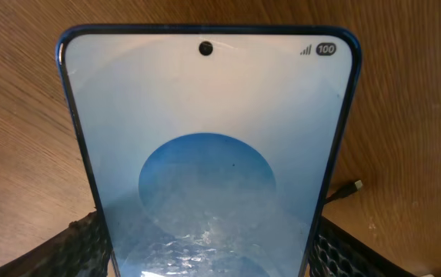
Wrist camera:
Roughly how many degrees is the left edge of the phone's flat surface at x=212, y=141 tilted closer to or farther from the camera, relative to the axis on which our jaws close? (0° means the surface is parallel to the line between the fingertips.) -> 1° farther
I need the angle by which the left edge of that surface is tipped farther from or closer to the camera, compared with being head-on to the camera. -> 2° farther
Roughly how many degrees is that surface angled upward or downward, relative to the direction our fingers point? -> 2° down
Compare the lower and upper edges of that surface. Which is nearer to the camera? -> upper
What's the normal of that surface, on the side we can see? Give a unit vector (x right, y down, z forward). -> x=0.00, y=0.47, z=-0.88
